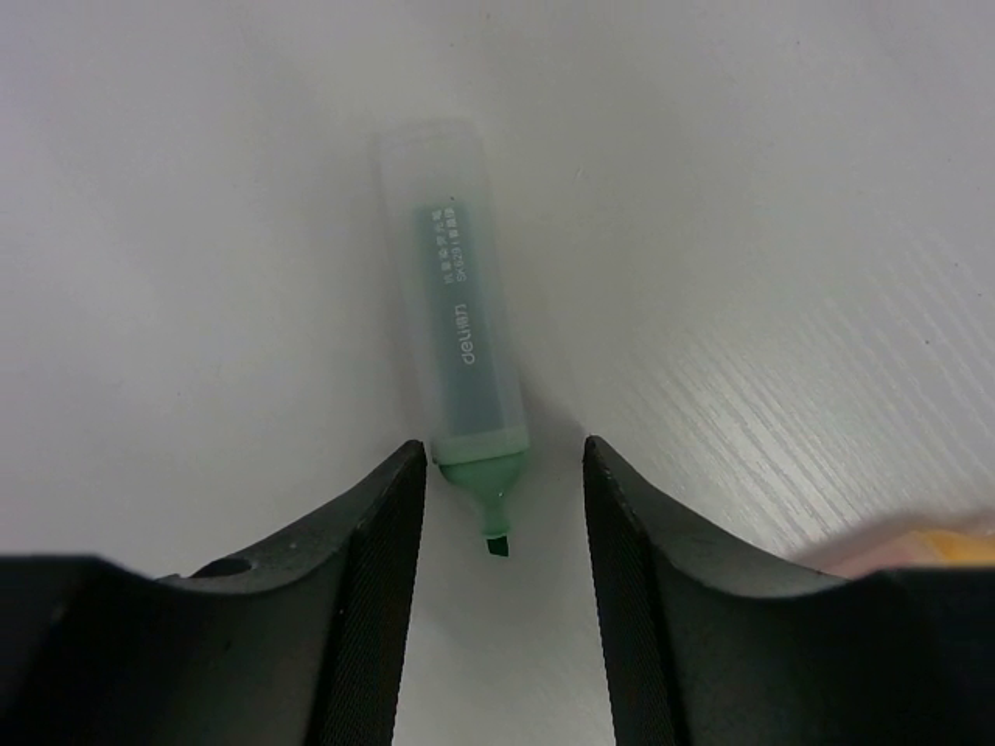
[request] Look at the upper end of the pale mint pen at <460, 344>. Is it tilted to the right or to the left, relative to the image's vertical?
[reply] left
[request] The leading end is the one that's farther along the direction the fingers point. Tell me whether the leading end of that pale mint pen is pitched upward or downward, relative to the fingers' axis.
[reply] up
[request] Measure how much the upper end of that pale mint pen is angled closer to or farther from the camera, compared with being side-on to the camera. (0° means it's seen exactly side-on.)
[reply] 6 degrees farther
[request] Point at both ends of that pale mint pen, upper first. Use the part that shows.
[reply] <420, 123> and <500, 556>
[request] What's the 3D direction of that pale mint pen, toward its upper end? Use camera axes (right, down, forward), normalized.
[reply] (-0.18, -0.98, 0.04)
